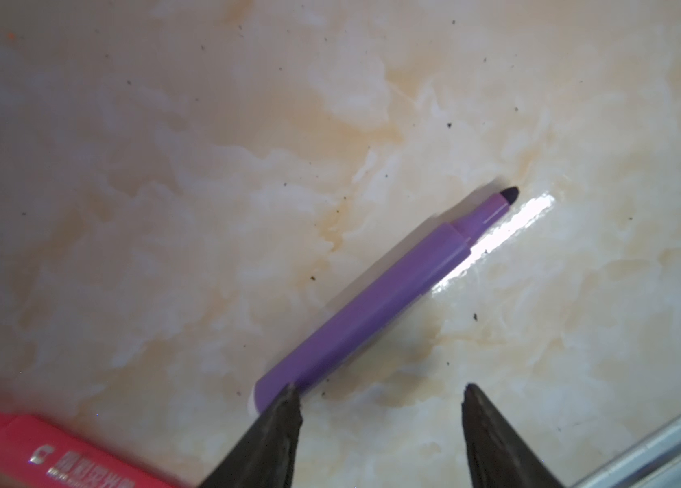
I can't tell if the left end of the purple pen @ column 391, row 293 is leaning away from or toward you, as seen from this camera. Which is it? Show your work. Ends: left column 255, row 408; right column 516, row 187
Axis, right to left (right, down, forward): (-0.76, 0.63, 0.16)
Result: away
